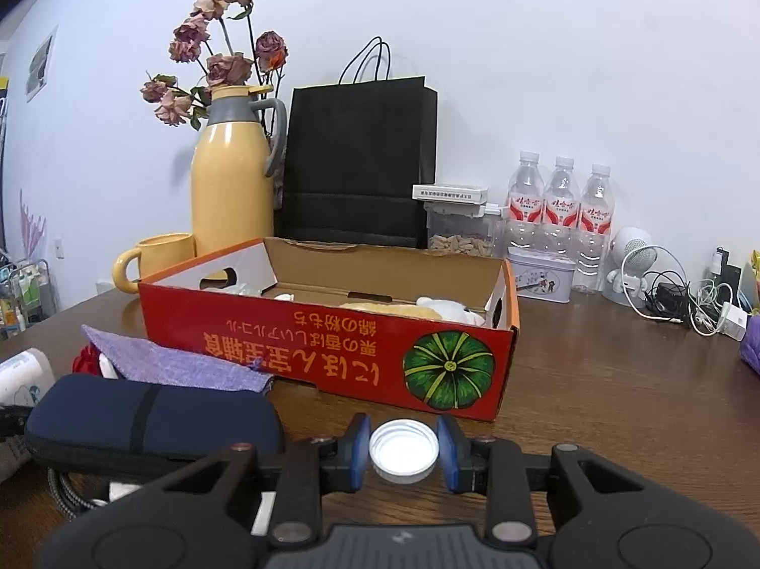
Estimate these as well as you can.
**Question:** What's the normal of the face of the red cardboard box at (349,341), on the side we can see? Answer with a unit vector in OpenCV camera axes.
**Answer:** [-0.28, 0.29, -0.91]

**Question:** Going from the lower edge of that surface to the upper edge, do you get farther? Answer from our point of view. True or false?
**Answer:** false

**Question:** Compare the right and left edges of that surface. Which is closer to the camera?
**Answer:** the right edge

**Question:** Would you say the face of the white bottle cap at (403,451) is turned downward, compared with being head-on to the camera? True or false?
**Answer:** false

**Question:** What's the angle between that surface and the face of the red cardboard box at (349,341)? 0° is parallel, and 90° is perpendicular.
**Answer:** 74 deg

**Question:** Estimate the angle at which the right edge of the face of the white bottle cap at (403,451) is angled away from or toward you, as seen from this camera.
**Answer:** 0 deg

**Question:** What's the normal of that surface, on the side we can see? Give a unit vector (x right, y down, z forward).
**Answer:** [-0.04, -0.83, -0.56]

